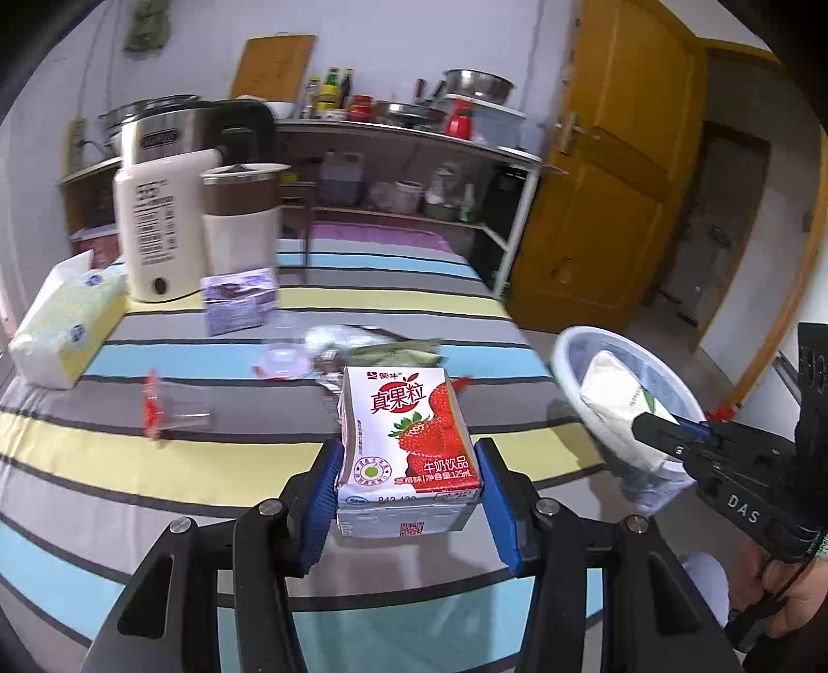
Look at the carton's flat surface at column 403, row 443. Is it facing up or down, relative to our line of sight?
up
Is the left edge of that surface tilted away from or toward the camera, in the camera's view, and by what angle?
4 deg toward
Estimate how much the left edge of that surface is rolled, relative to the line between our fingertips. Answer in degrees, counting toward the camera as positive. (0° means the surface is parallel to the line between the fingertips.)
3
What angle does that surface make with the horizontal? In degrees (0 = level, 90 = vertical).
7 deg
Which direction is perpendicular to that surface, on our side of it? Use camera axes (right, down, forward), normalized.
(0.07, -0.81, -0.58)
